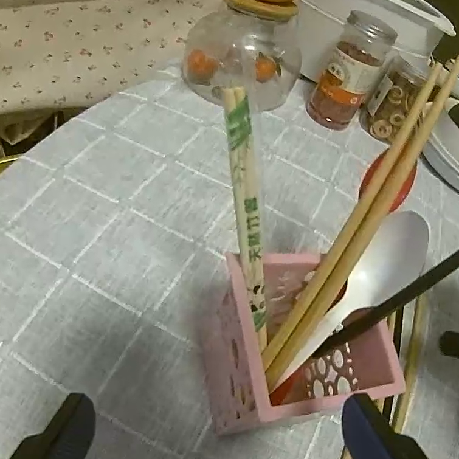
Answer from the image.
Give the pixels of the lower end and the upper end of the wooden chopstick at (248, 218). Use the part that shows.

(260, 350) and (233, 86)

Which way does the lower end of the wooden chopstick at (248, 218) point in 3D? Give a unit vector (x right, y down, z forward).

[0.11, 0.86, 0.49]

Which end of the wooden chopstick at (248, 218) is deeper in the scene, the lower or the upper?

Lower

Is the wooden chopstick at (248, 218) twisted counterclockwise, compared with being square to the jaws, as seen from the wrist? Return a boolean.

True

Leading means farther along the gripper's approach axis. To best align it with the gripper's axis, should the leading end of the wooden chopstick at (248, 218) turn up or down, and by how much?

Turn it 65 deg up

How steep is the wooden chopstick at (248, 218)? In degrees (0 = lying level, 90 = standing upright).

60 deg

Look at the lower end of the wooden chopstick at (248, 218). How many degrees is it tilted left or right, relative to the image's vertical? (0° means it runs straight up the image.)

6 deg right

